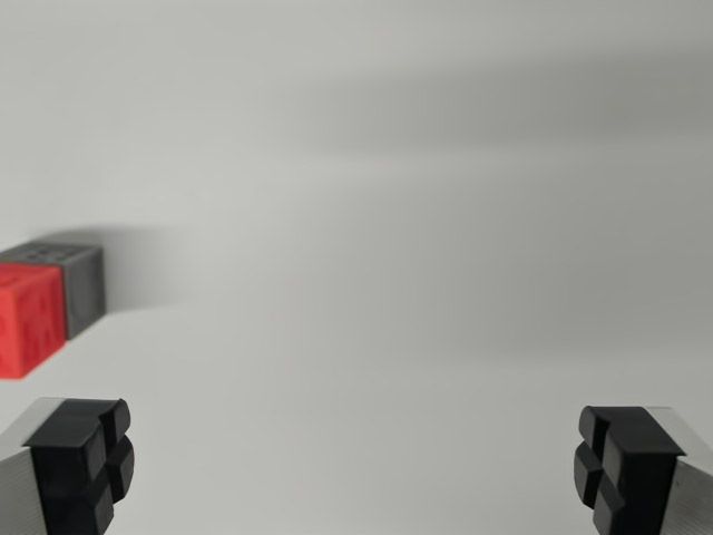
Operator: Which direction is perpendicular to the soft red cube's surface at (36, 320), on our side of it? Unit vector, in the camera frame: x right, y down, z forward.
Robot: x=1.00, y=0.06, z=-0.03
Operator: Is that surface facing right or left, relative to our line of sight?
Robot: Right
